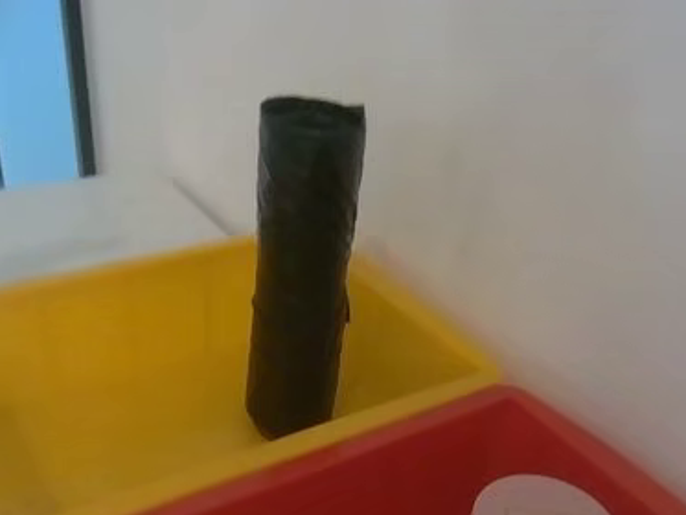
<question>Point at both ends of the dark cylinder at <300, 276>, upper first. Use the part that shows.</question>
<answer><316, 99> and <286, 438></answer>
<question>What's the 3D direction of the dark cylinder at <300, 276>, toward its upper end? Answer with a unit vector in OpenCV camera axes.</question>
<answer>x=0.11, y=-0.89, z=-0.43</answer>
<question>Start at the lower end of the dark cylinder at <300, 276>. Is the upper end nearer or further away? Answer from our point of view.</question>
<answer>Nearer.</answer>
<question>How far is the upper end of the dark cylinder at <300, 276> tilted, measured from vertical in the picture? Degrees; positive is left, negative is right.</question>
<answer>-5</answer>
